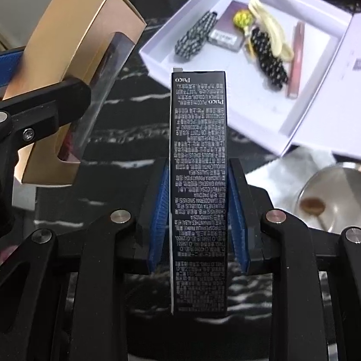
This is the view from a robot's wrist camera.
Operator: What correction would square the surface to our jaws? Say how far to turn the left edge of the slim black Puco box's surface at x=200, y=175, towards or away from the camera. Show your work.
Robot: Normal (right, down, forward): x=-0.11, y=0.03, z=-0.99
Line between the fingertips: x=1.00, y=0.01, z=-0.06
Result: Turn it towards the camera by 3°.
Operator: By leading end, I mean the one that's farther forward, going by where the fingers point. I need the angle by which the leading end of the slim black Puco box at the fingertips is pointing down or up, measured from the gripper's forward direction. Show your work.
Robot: Ends: upper x=196, y=72; lower x=198, y=316
Axis, lower to upper (right, down, forward): x=0.00, y=-1.00, z=-0.01
Fingers: x=0.06, y=-0.55, z=0.84
Result: Up by 57°.
